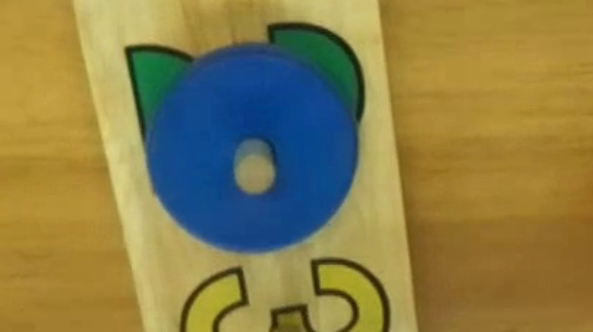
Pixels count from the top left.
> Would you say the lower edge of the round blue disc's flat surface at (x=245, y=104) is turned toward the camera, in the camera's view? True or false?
False
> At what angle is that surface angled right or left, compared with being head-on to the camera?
2° right
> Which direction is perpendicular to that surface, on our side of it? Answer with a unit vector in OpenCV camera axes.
[0.07, 0.27, -0.96]
